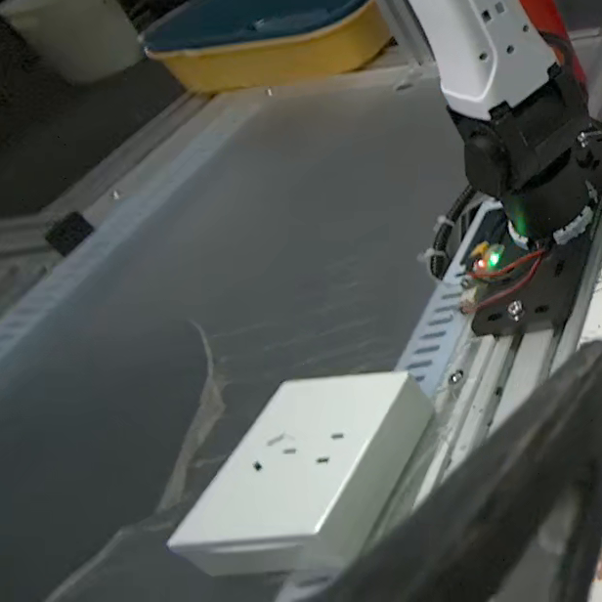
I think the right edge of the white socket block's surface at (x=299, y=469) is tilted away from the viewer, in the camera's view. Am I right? Nope
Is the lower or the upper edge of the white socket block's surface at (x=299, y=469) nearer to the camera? Lower
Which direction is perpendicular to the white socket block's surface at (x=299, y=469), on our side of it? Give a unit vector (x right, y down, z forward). [-0.50, -0.65, -0.58]
